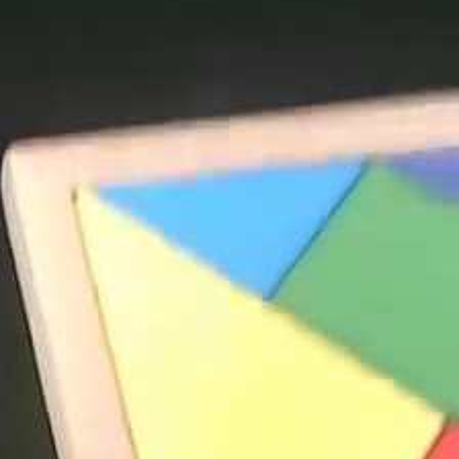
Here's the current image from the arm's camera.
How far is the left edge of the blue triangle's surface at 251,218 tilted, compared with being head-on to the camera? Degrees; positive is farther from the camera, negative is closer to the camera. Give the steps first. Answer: Normal (right, down, forward): x=0.38, y=-0.45, z=-0.81
Result: -27
